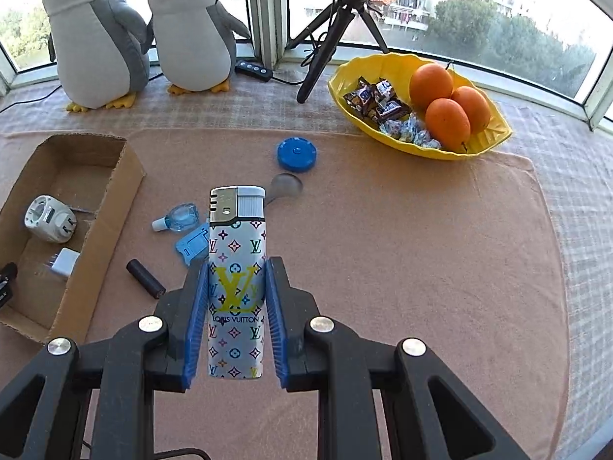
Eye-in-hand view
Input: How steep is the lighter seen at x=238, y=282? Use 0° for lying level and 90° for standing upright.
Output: 23 degrees
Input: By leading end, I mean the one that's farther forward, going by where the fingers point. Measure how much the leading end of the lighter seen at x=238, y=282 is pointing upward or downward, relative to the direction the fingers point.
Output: 65 degrees upward
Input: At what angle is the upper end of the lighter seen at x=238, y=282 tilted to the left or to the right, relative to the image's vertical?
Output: 1 degree to the right
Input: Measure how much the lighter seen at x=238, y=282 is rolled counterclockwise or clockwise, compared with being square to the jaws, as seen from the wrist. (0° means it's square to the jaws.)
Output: 1 degree clockwise
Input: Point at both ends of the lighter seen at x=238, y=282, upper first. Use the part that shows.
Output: x=240, y=185 and x=237, y=378
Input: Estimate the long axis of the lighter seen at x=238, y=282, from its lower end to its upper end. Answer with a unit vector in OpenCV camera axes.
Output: [-0.01, -1.00, 0.04]
